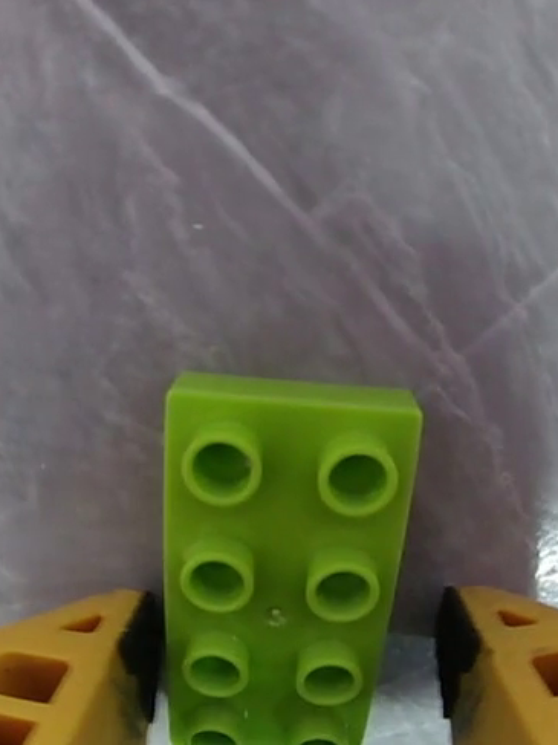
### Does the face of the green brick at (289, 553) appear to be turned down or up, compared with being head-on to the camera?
down

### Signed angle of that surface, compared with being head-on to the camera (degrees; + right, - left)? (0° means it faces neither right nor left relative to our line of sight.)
-2

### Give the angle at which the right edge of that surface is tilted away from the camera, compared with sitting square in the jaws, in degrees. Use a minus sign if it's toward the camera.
-1

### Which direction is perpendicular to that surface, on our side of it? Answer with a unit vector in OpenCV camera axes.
(-0.05, 0.23, -0.97)

